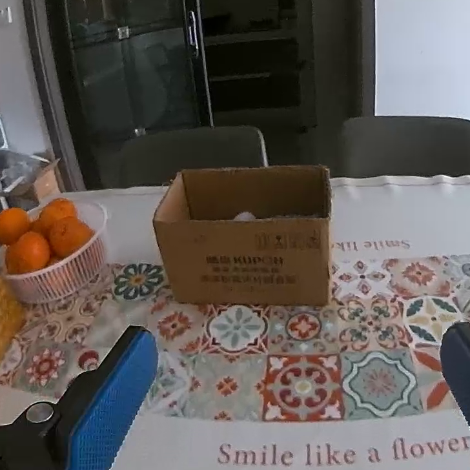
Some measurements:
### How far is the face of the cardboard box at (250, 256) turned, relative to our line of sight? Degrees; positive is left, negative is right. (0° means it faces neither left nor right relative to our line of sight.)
11

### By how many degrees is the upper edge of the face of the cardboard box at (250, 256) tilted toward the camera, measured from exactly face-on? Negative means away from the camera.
39

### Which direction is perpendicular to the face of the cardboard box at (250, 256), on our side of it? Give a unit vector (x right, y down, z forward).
[-0.18, 0.59, -0.79]

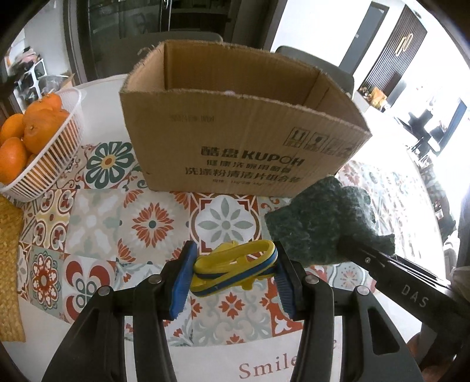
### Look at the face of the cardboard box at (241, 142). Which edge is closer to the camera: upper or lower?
upper

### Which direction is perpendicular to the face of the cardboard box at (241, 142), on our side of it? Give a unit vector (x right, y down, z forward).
[0.04, 0.88, -0.48]

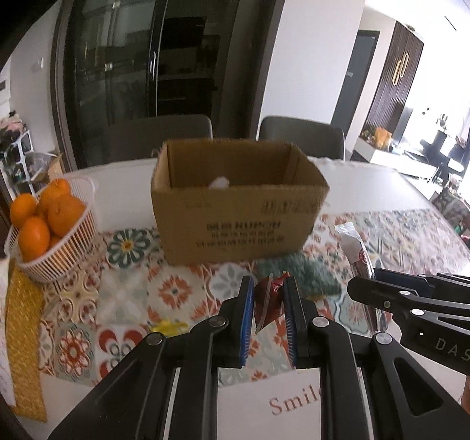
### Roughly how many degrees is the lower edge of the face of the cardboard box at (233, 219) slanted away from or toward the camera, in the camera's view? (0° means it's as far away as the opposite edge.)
away by 45 deg

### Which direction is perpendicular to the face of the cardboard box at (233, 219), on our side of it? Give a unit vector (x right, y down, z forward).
[0.13, 0.70, -0.70]

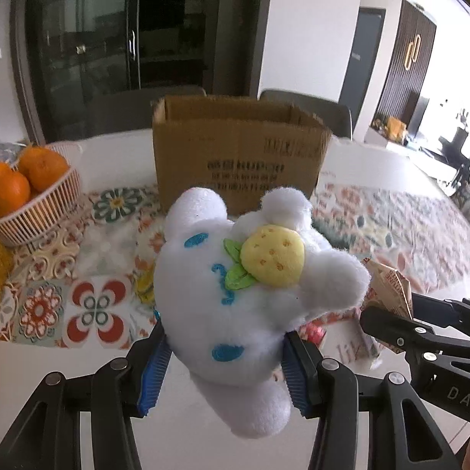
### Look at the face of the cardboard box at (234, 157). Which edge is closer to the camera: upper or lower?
upper

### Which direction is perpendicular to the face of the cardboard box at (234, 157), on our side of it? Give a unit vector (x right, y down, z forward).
[0.14, 0.74, -0.66]

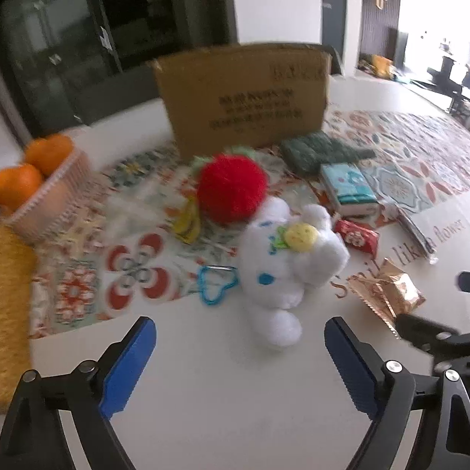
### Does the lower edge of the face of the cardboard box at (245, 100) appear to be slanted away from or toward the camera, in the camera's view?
away

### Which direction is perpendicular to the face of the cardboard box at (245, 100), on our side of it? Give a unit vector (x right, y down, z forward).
[0.27, 0.78, -0.57]

